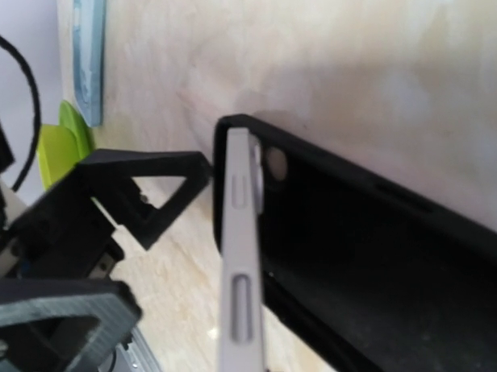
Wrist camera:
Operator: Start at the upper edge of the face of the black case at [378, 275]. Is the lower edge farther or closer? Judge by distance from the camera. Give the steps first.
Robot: Normal (right, down, forward): [-0.82, 0.22, -0.52]
Result: Farther.
